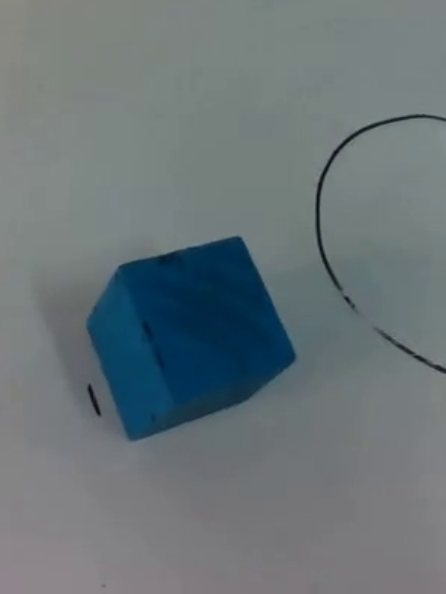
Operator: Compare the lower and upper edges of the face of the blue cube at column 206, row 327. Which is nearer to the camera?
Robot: The lower edge
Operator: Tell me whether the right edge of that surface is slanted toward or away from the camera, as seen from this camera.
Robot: Away from the camera
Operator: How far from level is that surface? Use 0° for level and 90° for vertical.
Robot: 3°
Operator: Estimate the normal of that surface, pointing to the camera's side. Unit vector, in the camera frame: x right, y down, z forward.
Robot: [0.31, -0.41, -0.86]
